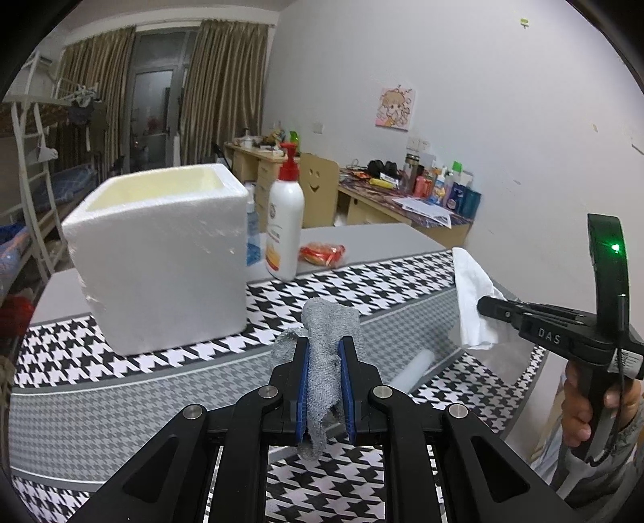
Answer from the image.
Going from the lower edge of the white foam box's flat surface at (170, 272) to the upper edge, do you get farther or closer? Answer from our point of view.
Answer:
Closer.
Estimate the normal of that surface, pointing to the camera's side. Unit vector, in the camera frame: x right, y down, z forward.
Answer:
(0.49, 0.51, -0.71)
